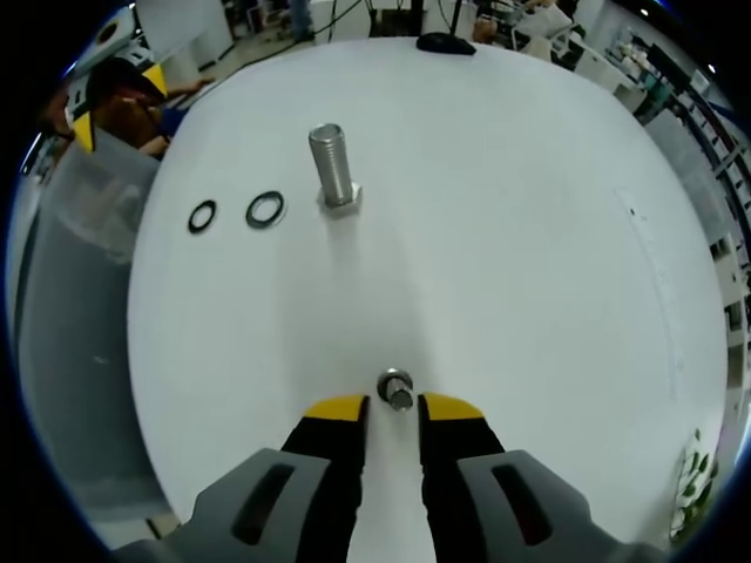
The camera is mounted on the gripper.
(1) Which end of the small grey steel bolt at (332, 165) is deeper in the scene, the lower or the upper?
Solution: The lower end.
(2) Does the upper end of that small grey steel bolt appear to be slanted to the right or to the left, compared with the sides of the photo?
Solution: To the left.
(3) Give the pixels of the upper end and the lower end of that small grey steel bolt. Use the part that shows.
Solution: (323, 125) and (342, 205)
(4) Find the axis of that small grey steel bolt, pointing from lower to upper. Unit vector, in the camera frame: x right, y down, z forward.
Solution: [-0.04, -0.34, -0.94]
